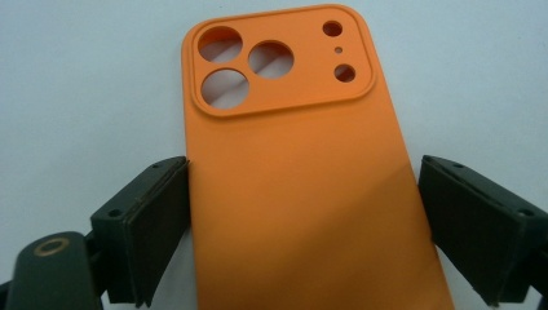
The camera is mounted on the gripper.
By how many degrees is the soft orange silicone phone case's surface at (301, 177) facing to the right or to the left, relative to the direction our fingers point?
1 degree left
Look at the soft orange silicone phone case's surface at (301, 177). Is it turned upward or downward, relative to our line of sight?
Up
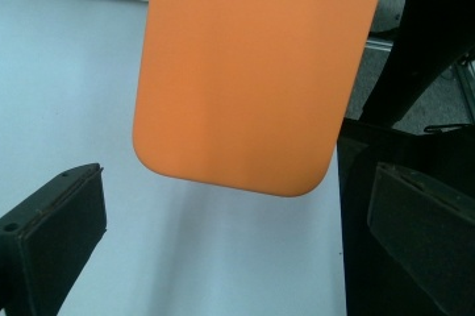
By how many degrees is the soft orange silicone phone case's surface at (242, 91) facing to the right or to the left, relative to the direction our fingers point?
0 degrees
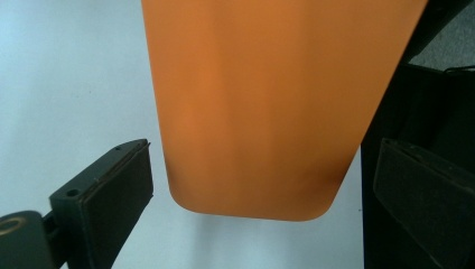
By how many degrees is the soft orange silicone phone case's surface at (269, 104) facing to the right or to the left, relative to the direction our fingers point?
3 degrees left
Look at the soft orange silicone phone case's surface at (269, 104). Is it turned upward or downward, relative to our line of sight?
Down
